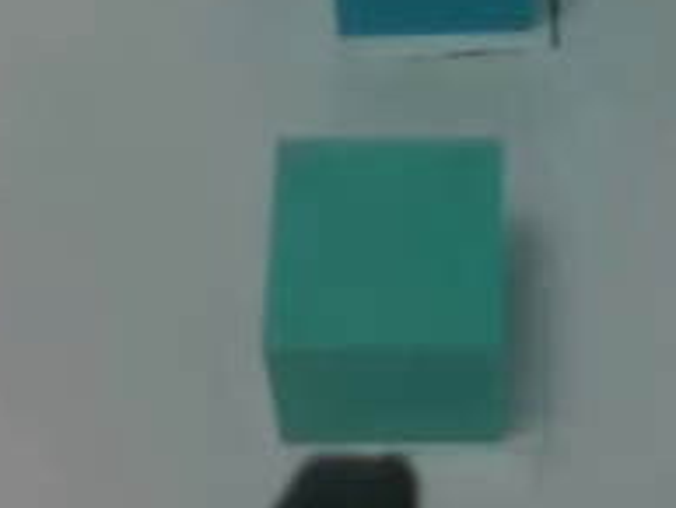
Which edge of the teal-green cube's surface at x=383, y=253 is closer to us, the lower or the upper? The lower edge
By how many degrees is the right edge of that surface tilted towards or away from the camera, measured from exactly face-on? 1° towards the camera
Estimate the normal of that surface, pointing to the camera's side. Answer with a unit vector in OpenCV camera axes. (-0.04, -0.47, -0.88)
